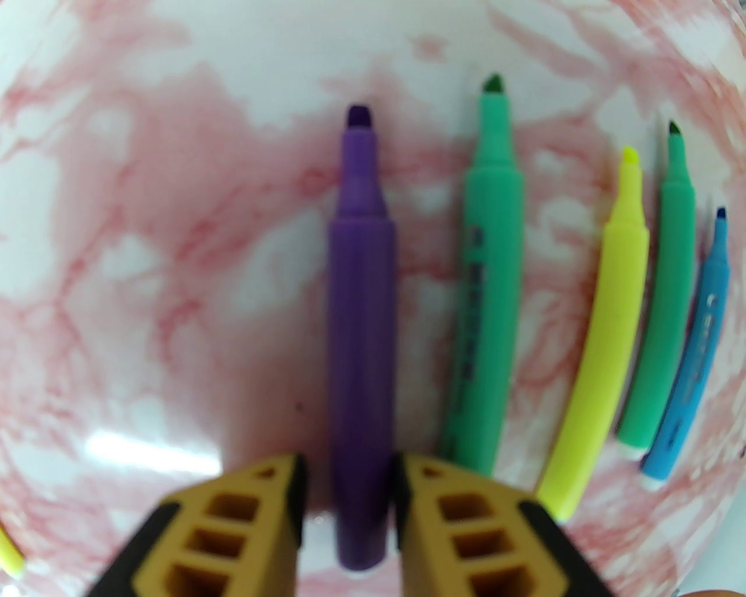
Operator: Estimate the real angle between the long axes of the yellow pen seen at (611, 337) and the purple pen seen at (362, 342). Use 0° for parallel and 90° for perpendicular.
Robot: 12°
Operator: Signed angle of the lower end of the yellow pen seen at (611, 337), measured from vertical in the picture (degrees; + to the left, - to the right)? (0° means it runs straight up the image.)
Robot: 13
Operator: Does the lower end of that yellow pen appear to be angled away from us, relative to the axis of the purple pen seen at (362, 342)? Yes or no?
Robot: no
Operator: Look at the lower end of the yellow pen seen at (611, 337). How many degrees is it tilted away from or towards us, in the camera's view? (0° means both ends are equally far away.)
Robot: away by 3°
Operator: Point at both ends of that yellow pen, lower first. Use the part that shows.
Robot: (545, 516) and (631, 147)
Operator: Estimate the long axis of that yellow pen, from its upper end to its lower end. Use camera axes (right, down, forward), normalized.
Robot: [-0.20, 0.98, 0.08]
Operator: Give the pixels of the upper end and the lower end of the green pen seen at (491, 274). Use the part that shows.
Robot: (490, 74) and (464, 472)
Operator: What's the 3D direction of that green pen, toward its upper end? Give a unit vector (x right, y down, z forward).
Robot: [0.06, -0.99, -0.10]
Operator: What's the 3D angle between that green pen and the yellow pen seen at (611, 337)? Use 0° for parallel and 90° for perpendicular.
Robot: 8°
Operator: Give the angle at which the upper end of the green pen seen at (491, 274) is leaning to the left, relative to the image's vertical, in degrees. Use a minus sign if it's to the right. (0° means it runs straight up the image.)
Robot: -4
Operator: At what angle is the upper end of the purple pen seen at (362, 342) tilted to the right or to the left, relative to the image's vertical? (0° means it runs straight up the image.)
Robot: 0°
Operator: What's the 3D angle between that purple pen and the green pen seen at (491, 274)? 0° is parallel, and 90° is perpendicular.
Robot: 4°
